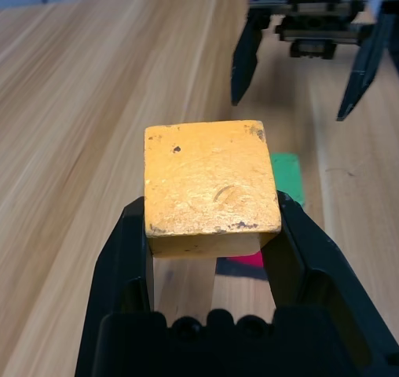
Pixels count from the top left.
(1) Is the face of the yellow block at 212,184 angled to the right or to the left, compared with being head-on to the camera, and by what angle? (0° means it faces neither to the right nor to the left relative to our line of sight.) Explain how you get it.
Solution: Normal (right, down, forward): [0.03, -0.37, -0.93]
Result: right by 4°
